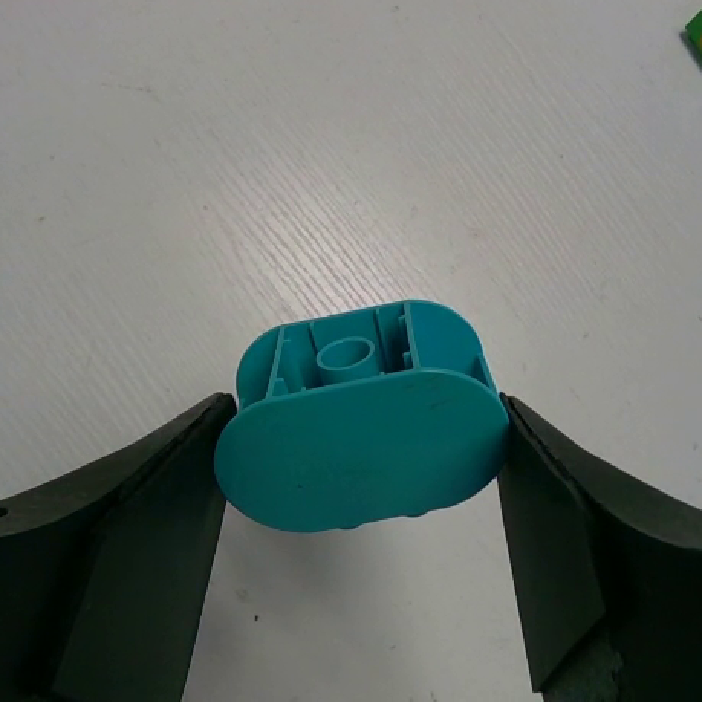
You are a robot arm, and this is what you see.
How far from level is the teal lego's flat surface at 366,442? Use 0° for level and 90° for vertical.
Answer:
39 deg
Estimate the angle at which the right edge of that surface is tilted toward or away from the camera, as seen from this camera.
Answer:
away by 3 deg
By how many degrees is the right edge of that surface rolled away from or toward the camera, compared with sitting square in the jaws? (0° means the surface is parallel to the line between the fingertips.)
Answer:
away by 5 deg
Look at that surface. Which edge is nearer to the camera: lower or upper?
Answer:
upper
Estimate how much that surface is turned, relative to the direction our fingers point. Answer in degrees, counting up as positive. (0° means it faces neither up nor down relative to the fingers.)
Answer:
21
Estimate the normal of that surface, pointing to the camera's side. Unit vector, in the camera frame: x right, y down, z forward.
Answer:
[0.02, 0.51, -0.86]
